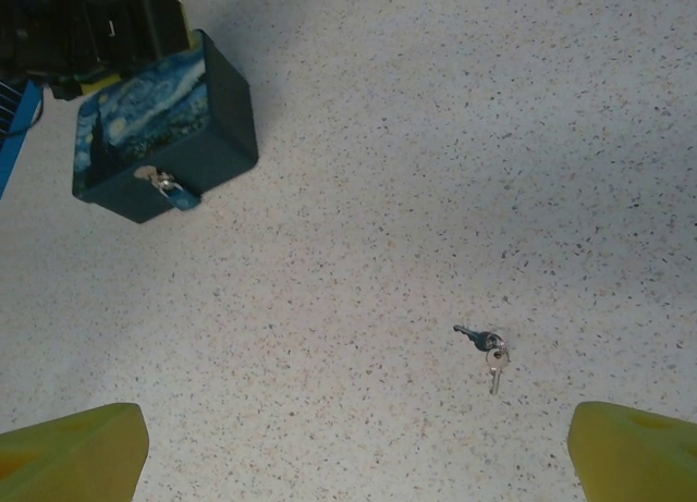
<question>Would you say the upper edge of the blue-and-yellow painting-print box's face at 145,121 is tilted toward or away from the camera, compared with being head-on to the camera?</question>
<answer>Away from the camera</answer>
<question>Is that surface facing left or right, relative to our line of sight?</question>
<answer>Left</answer>
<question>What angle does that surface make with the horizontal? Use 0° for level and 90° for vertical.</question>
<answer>2°</answer>
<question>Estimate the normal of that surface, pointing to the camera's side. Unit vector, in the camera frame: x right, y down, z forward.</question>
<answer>[-0.40, -0.30, -0.87]</answer>
